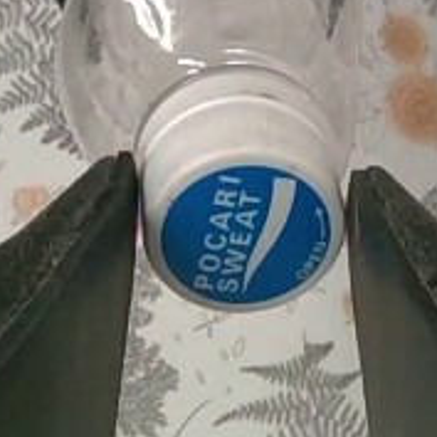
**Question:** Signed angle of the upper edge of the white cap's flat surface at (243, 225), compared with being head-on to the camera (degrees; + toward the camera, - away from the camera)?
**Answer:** 34

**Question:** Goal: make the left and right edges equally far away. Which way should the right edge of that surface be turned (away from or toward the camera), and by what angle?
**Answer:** Turn it toward the camera by 5°

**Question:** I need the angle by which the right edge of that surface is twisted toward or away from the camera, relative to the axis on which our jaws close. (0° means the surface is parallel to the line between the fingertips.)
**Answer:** Away from the camera by 5°

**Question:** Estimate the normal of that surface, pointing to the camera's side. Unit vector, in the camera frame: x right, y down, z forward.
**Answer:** [0.05, 0.55, -0.83]

